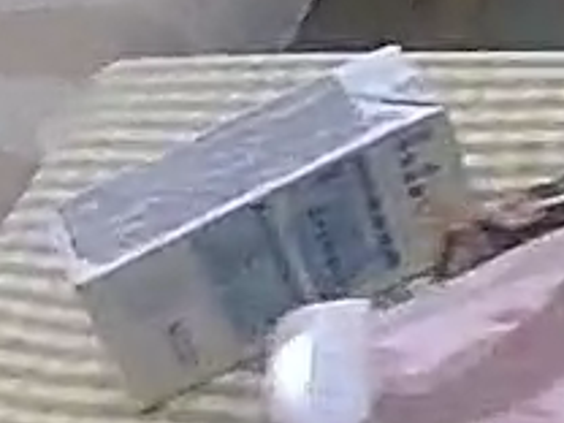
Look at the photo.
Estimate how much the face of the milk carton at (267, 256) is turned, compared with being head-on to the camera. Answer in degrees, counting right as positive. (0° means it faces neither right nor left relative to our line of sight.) 22
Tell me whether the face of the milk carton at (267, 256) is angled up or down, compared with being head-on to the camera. Down
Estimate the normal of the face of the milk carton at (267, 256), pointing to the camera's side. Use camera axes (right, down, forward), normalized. x=0.32, y=0.52, z=-0.79
